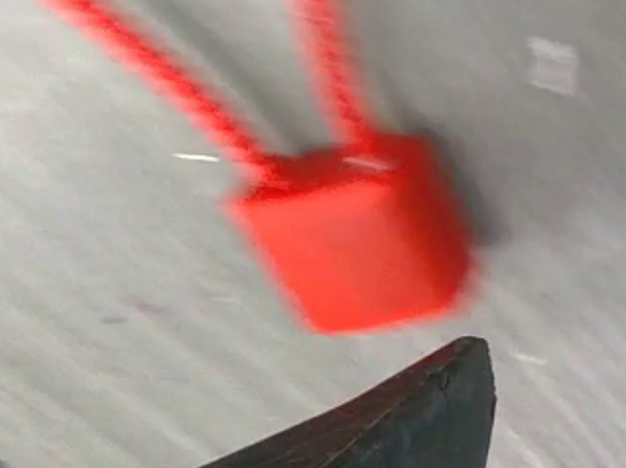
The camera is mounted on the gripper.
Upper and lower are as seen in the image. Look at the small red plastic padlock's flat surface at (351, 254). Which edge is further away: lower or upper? Lower
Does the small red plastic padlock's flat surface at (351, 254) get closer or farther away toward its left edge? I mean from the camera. Farther away
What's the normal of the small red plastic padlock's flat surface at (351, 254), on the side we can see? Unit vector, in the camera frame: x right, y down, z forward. [-0.34, 0.53, -0.78]
